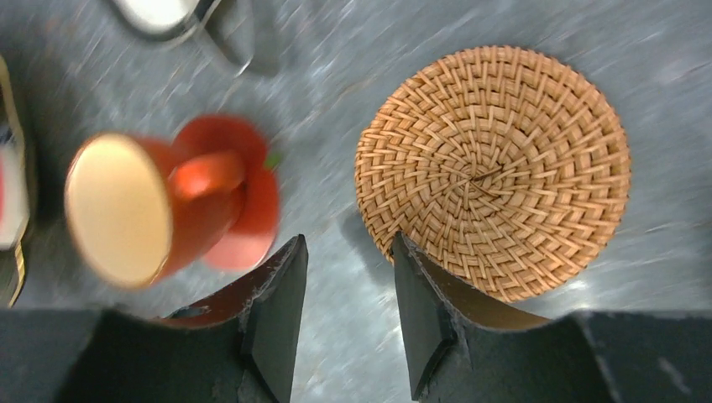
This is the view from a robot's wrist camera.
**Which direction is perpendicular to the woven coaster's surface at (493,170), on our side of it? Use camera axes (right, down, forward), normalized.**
(-0.38, 0.06, -0.92)

